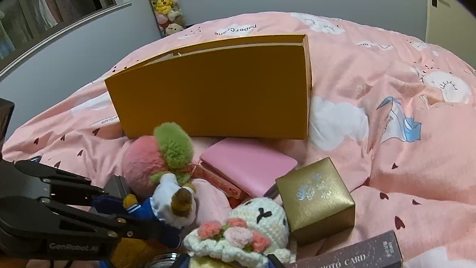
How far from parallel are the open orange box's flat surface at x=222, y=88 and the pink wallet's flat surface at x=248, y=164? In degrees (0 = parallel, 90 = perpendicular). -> 85°
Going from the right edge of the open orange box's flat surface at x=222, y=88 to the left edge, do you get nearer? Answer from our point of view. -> no
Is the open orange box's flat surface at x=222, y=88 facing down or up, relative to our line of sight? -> down
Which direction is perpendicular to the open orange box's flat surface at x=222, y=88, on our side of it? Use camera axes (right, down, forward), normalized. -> x=-0.29, y=0.48, z=-0.83
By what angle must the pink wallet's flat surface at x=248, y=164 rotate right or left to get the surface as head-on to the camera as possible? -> turn it 3° right
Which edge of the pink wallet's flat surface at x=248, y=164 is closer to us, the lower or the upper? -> lower
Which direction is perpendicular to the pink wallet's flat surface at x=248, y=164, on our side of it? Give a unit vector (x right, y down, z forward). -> x=-0.08, y=-0.83, z=-0.55
